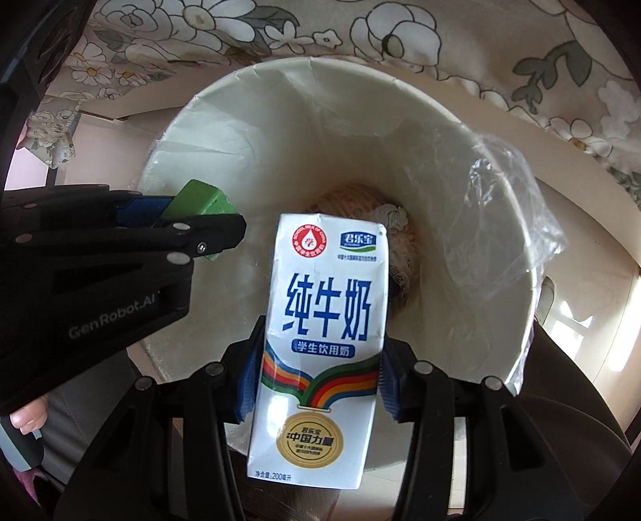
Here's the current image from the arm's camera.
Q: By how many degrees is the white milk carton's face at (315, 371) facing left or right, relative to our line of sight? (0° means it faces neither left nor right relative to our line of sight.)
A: 4 deg left
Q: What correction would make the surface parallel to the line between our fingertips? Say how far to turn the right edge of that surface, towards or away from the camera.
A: turn it 4 deg away from the camera
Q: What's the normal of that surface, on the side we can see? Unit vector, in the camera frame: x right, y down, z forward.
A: [-0.05, -0.31, -0.95]
